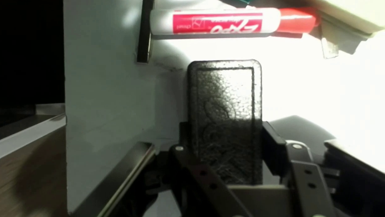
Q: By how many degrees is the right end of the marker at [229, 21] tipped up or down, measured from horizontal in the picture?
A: up by 1°
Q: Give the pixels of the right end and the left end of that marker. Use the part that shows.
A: [320, 20] and [150, 23]
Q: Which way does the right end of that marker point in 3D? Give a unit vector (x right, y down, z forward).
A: [1.00, 0.02, -0.06]
